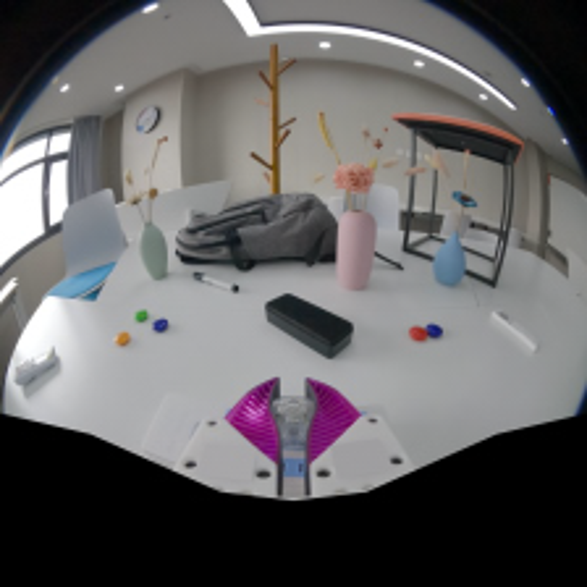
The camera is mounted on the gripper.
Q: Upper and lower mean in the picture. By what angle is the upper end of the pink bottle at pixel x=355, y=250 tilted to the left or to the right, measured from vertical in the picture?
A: 6° right
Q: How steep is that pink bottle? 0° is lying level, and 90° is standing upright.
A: 89°
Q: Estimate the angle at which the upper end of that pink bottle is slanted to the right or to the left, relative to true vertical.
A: 1° right
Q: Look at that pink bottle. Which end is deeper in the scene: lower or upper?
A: lower
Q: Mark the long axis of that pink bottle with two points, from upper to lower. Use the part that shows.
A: x=358, y=211 and x=350, y=288
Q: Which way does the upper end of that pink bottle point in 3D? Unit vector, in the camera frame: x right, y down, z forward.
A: x=0.00, y=-0.88, z=-0.48
